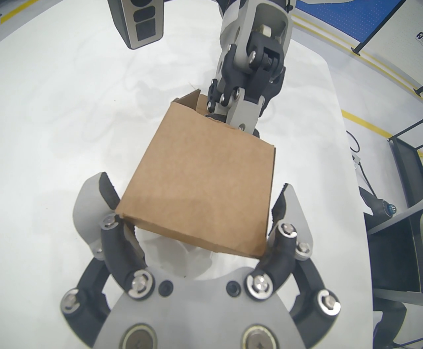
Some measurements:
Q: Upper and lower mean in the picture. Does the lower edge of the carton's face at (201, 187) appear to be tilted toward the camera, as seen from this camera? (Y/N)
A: Y
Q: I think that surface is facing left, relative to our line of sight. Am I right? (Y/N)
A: N
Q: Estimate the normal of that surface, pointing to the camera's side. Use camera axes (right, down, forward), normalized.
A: [0.30, -0.40, -0.86]
